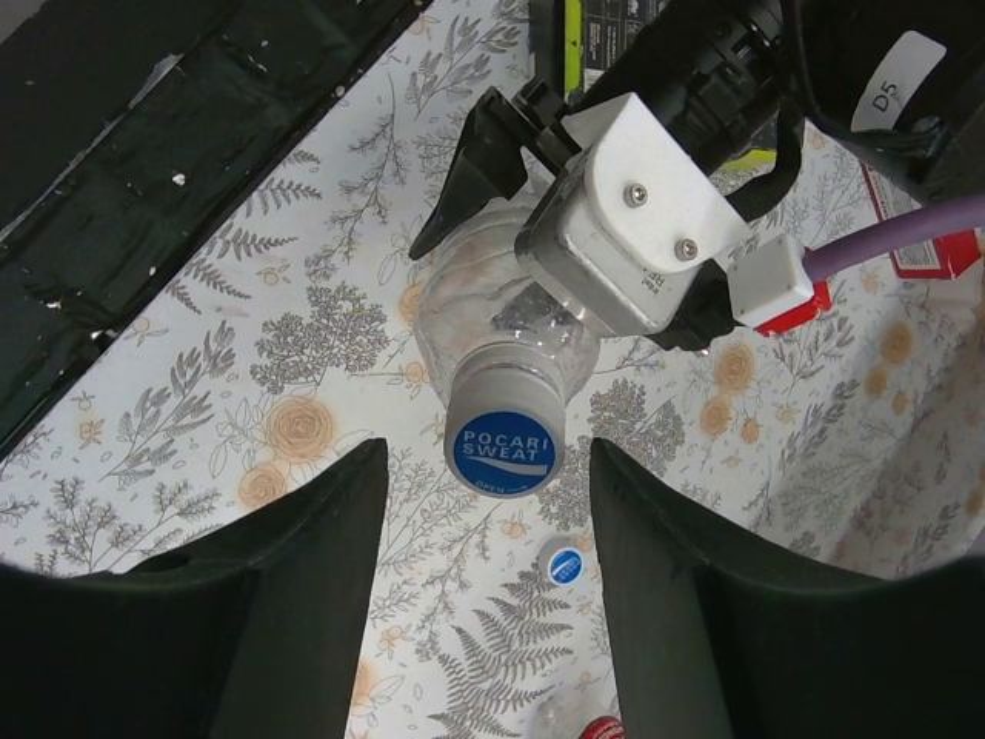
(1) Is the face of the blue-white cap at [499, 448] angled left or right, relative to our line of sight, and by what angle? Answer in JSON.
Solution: {"direction": "left", "degrees": 1}
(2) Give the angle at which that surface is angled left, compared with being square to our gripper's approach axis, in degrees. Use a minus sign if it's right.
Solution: 1
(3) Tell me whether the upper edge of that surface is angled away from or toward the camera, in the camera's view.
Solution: Toward
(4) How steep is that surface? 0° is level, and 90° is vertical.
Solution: 29 degrees
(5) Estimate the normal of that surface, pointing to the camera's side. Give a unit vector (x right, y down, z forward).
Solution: [-0.02, 0.46, -0.89]
